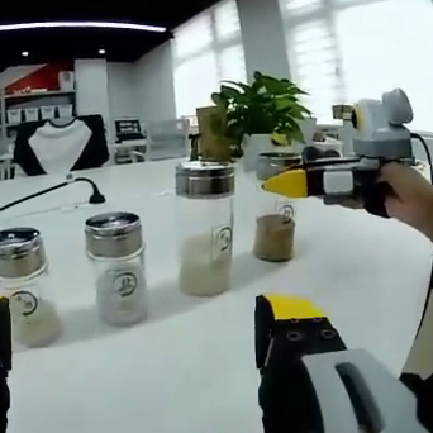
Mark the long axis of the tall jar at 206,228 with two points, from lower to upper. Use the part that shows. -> 206,295 and 202,161
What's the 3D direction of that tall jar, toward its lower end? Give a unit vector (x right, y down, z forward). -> (0.03, 0.96, 0.29)
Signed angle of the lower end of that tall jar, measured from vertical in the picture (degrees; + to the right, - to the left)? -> 1
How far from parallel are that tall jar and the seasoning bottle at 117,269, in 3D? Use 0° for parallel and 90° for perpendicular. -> 1°.
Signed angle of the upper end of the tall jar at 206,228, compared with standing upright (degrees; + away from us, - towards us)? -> 3
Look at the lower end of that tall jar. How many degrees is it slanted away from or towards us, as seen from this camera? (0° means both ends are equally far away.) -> Away by 21°.
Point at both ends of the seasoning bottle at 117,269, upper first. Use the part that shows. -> 110,213 and 126,324
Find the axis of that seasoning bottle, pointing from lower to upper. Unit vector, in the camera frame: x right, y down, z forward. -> (-0.04, -0.96, -0.27)
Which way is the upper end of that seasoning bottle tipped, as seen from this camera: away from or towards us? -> Towards.
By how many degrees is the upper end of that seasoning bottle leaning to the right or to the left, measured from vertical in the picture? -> Left by 8°.
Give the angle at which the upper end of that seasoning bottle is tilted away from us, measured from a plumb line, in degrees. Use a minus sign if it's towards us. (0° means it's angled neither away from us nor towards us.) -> 5
